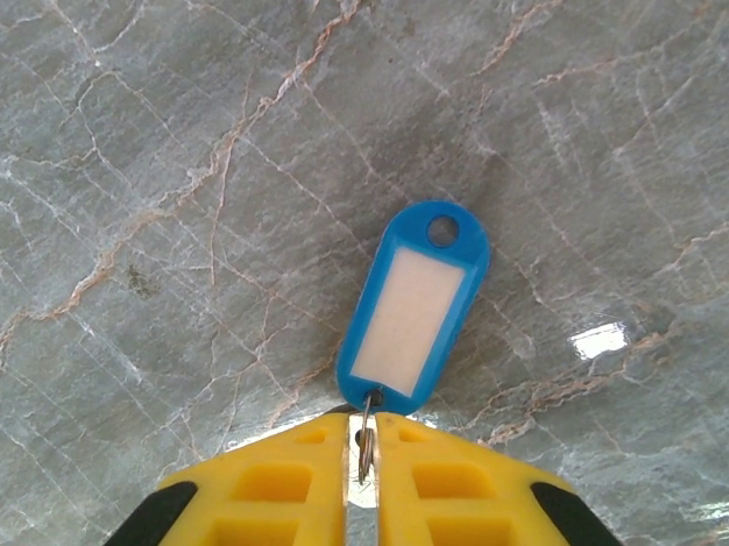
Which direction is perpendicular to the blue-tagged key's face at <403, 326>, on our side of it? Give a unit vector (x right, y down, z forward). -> [-0.15, 0.23, -0.96]
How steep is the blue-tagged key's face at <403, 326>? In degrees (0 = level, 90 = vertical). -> 1°
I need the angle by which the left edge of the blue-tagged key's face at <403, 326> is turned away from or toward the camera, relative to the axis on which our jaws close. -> 9° away
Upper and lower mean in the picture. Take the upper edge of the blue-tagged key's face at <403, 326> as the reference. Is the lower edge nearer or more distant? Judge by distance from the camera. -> More distant
